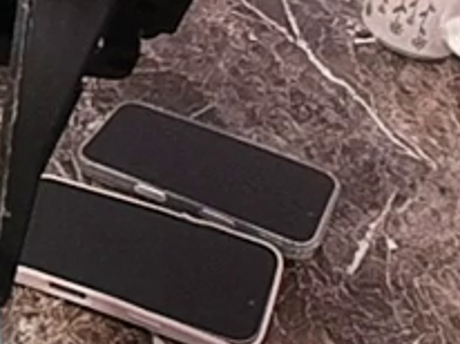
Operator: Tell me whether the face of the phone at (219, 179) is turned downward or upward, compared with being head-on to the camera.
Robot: Upward
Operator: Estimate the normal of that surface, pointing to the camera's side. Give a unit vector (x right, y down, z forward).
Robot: [0.18, -0.76, -0.62]
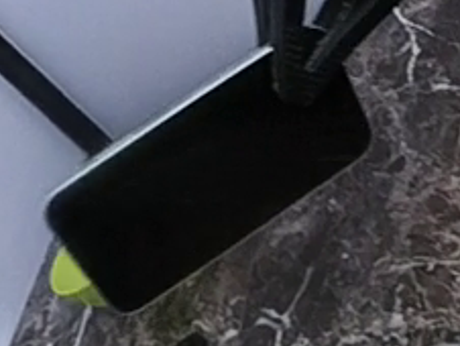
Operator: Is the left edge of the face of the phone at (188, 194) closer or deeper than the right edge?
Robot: Closer
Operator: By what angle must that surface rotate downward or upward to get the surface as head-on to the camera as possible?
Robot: Turn it downward by 8°
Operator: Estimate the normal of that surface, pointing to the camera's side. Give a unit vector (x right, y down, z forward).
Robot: [0.30, -0.16, -0.94]
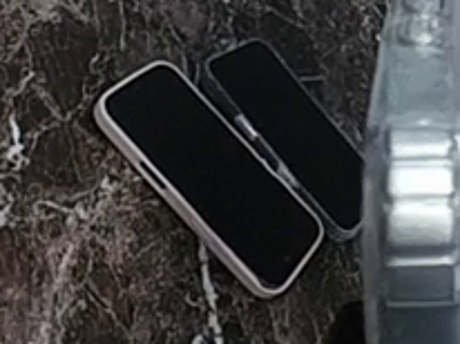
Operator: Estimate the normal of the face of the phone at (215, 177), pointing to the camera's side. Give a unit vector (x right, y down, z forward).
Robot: [0.52, -0.48, -0.71]
